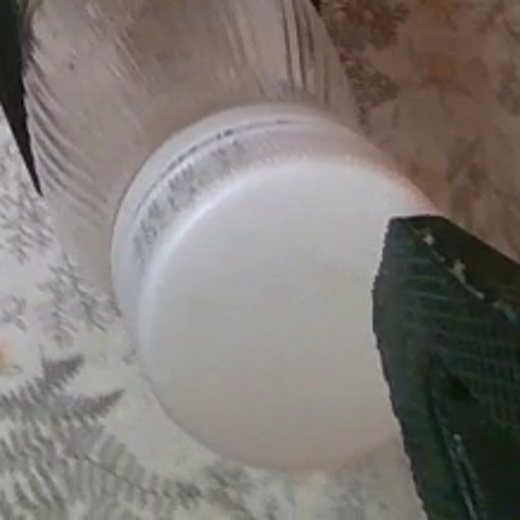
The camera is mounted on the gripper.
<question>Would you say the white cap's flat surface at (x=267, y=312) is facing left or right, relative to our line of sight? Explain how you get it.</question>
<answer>Normal (right, down, forward): (0.27, 0.45, -0.85)
Result: Right.</answer>
